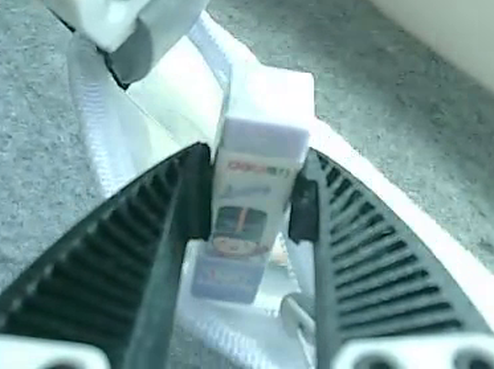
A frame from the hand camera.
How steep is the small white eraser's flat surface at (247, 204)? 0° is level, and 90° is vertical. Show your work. Normal (right, down, forward): [-0.05, 0.78, -0.62]
Up: [0.21, -0.57, -0.79]
Result: 88 degrees
